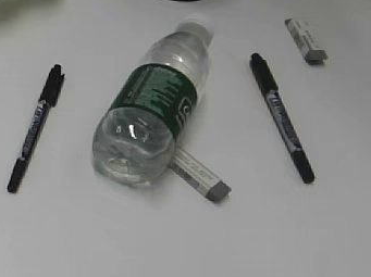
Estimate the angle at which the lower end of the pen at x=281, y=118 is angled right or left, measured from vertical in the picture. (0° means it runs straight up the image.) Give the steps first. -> Ends: lower x=310, y=182; upper x=253, y=54
Result: 24° right
